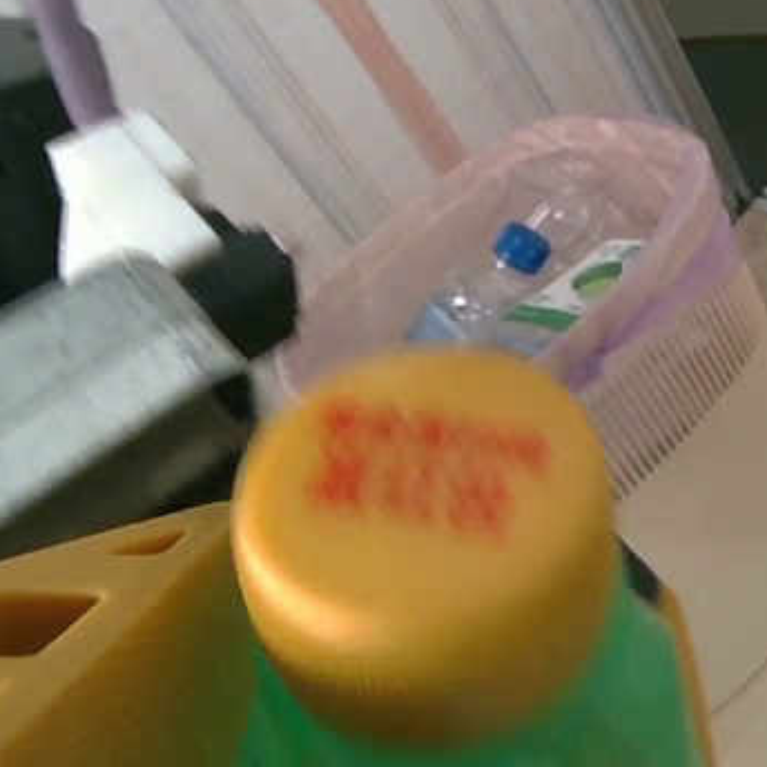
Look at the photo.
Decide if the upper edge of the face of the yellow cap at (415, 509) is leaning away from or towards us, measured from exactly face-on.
Away.
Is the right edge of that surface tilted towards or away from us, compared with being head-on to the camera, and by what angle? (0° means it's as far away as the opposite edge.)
Towards by 12°.
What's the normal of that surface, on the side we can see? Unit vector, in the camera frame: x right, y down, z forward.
x=-0.20, y=-0.59, z=-0.78
